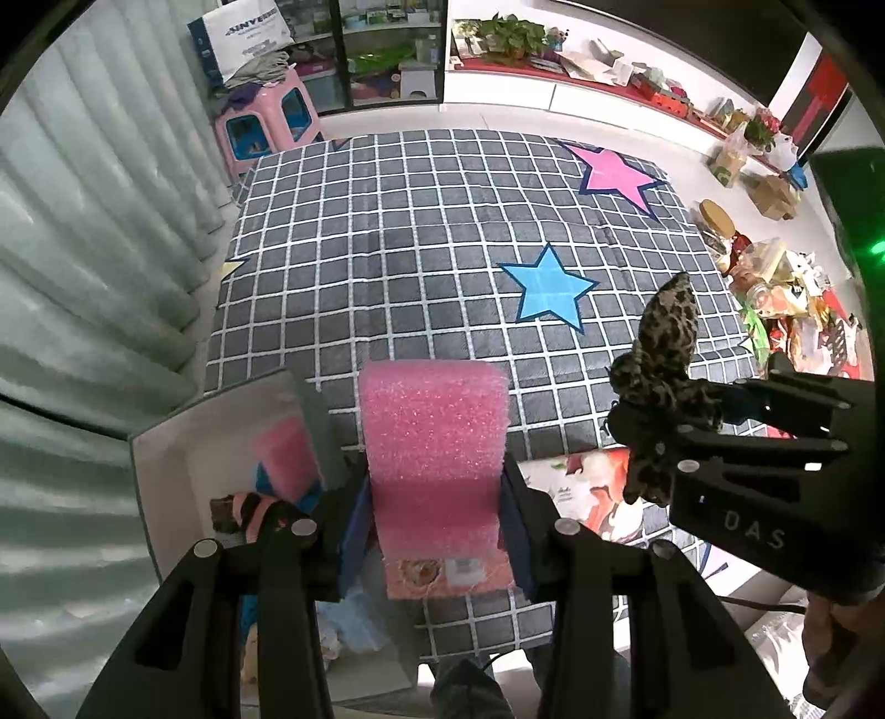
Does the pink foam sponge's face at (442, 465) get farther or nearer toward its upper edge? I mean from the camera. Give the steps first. Normal (right, down, forward): x=0.08, y=0.24, z=-0.97
Result: Nearer
